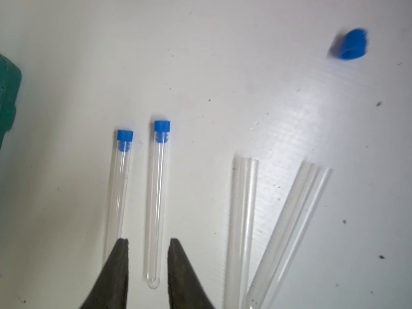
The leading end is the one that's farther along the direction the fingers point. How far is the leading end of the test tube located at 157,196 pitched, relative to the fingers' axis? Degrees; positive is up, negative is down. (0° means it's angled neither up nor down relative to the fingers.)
65
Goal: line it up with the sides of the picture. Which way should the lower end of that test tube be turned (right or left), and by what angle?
Turn it 3 degrees right.
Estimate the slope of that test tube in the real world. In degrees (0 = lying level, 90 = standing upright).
0 degrees.
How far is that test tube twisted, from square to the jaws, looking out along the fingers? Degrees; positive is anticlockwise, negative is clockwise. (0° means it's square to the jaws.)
-4
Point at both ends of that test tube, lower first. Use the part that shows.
152,288 and 161,120
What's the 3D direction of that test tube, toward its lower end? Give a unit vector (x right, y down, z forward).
[-0.07, 1.00, 0.06]
